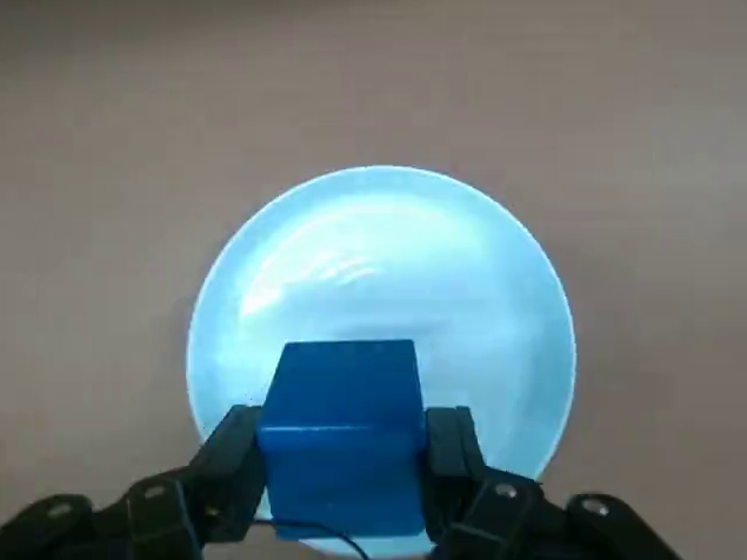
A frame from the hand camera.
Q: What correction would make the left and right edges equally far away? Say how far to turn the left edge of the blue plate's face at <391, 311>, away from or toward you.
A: Turn it away from me by 7 deg
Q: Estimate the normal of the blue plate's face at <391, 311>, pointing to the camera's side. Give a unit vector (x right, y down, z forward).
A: x=0.09, y=-0.04, z=-1.00
